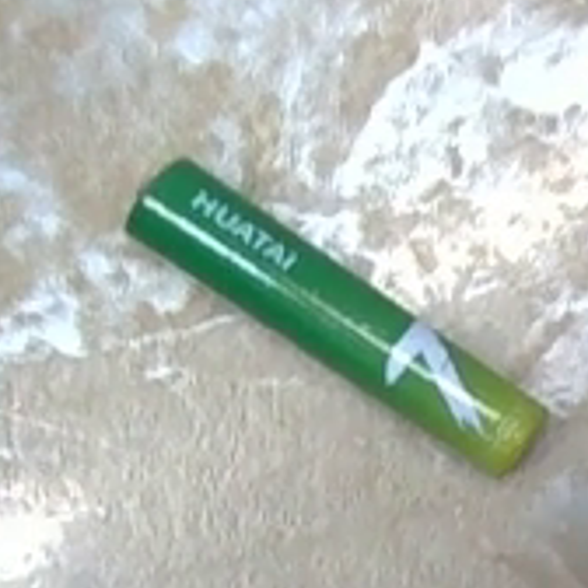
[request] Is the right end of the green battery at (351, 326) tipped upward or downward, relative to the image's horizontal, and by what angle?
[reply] down by 34°
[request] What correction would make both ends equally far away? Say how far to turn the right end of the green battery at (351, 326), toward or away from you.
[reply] turn it away from me by 8°
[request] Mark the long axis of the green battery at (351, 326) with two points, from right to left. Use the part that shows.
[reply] (529, 446) and (145, 186)
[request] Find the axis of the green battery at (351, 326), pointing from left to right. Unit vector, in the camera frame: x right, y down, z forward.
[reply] (0.80, 0.57, -0.17)
